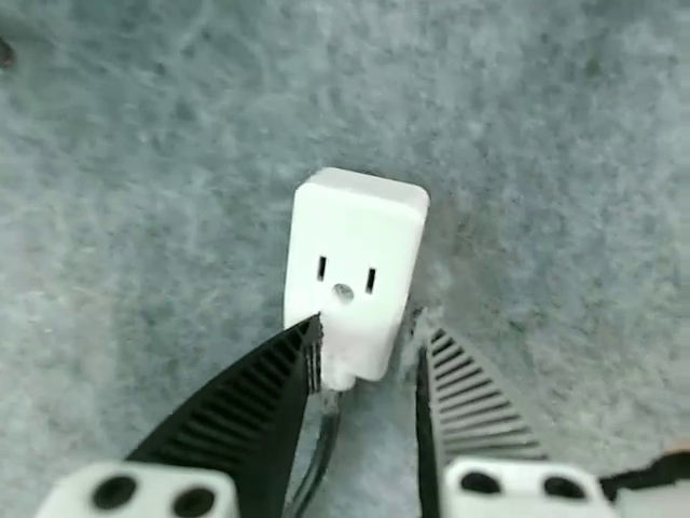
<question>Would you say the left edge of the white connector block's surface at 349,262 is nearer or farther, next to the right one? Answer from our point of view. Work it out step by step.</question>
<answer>Normal (right, down, forward): [-0.29, 0.39, -0.87]
Result: farther</answer>
